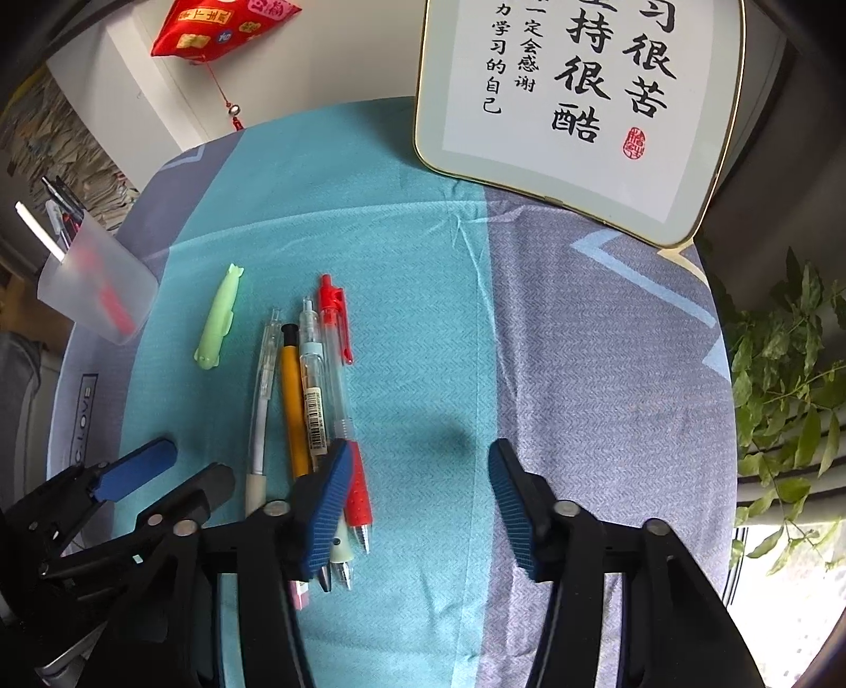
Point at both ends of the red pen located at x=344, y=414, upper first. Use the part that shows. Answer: x=329, y=274 and x=370, y=552
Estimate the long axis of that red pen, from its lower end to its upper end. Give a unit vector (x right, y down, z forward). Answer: [-0.21, -0.89, 0.40]
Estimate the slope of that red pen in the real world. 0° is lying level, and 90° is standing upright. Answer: 1 degree.
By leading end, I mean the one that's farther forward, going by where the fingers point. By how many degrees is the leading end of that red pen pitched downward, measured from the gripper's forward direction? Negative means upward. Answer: -54
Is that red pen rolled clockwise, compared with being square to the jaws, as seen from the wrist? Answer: Nope.
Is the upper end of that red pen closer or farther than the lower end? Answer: Farther.
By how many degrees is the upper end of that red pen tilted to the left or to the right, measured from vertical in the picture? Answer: 8 degrees left.
